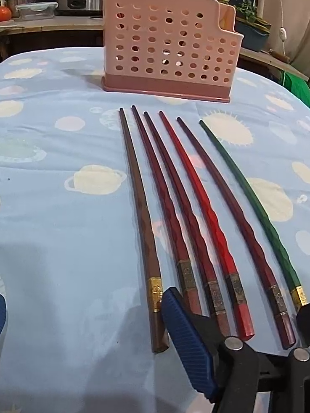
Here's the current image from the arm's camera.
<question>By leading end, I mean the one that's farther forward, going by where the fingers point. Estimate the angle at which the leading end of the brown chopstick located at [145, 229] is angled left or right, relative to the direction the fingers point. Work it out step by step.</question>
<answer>Ends: upper [120, 108]; lower [160, 352]
Axis, lower to upper (right, down, forward): x=-0.16, y=-0.73, z=0.67
Fingers: x=-0.28, y=-0.20, z=0.94
Result: Right by 2°</answer>
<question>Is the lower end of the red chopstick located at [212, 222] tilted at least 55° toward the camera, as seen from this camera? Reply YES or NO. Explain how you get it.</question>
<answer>Ends: lower [248, 339]; upper [159, 111]
Axis, upper to lower (right, down, forward): x=0.19, y=0.73, z=-0.66
Result: NO</answer>
